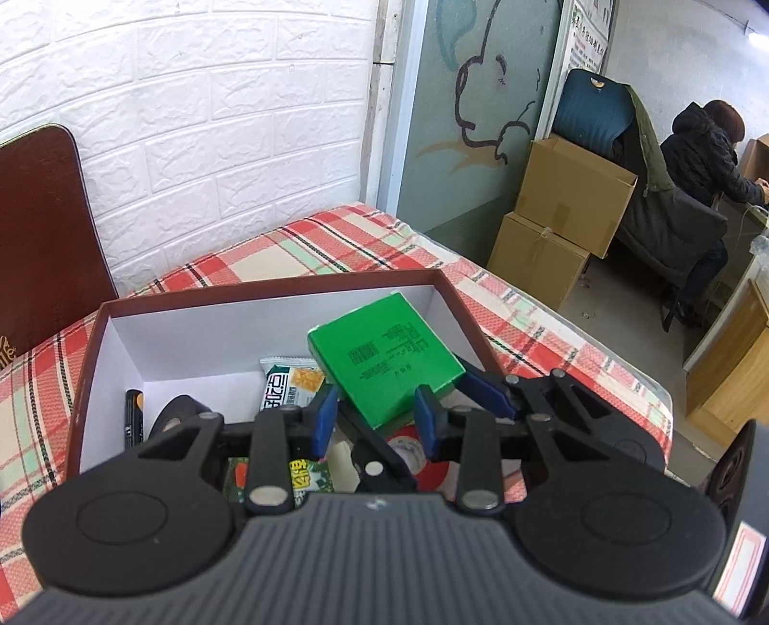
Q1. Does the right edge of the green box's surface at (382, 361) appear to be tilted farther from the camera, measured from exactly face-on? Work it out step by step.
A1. Normal (right, down, forward): (0.22, -0.57, -0.79)
Result: yes

